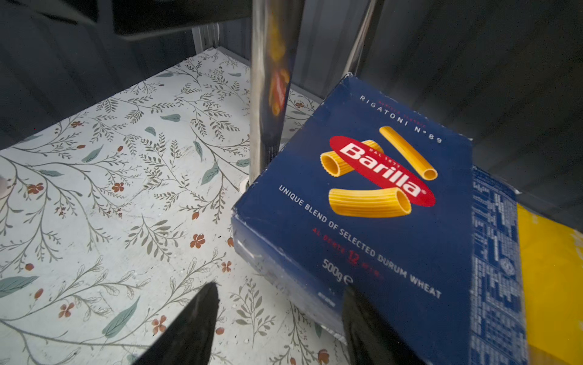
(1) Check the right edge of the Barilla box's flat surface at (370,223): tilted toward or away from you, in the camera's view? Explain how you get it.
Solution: Normal (right, down, forward): x=0.22, y=-0.51, z=-0.83
Result: away
